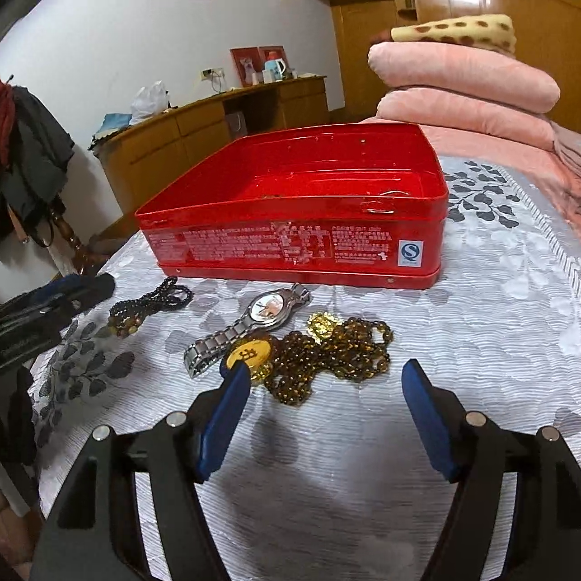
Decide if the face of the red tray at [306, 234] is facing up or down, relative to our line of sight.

Down

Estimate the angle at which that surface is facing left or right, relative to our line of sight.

18 degrees left

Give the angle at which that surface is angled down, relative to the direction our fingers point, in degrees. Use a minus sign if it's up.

32

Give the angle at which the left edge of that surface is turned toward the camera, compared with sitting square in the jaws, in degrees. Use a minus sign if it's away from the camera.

-12

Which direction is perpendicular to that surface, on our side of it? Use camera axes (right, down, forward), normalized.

(-0.29, 0.69, -0.66)

